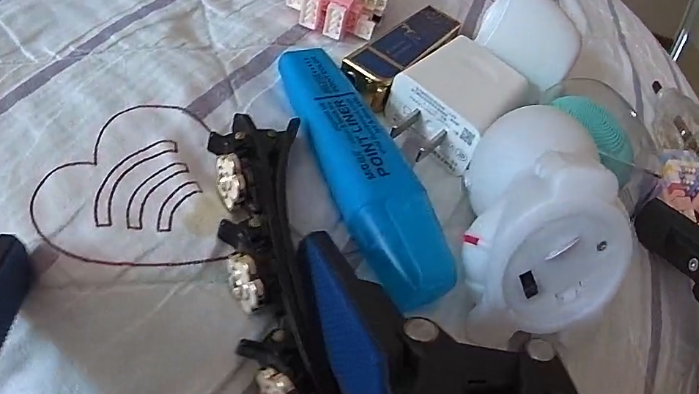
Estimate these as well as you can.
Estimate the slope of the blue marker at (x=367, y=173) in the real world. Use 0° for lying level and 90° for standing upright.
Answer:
2°
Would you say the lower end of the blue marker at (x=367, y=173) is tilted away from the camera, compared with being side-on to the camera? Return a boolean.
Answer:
false
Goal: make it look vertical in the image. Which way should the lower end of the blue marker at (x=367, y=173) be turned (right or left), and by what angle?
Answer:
turn it left by 28°
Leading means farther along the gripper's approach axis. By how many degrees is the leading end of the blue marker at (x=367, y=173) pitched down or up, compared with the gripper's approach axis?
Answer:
up by 28°
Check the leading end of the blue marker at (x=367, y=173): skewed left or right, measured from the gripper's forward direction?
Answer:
left
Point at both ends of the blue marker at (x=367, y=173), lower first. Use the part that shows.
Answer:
(x=430, y=303) and (x=293, y=47)
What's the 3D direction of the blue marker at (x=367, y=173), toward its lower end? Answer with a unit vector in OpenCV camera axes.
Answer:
(0.40, 0.78, -0.48)
